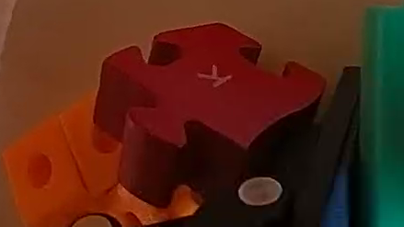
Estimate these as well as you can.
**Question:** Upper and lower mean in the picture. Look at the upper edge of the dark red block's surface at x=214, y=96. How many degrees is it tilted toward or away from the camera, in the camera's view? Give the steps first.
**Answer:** Normal (right, down, forward): x=-0.02, y=-0.71, z=-0.70
Result: away by 47 deg

